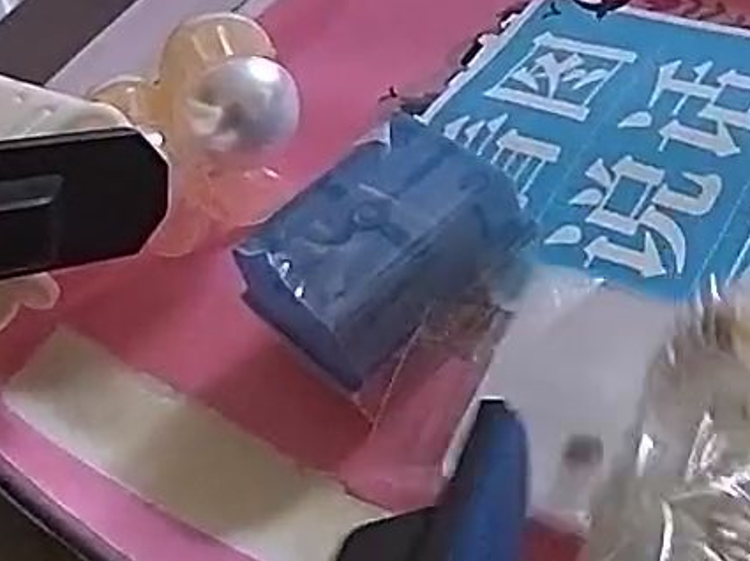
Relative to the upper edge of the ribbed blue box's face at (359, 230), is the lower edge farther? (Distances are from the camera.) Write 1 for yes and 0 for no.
0
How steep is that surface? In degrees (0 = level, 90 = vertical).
2°.
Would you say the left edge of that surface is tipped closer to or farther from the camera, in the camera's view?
Farther from the camera.
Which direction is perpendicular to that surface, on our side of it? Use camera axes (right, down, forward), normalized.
(-0.26, -0.61, -0.75)
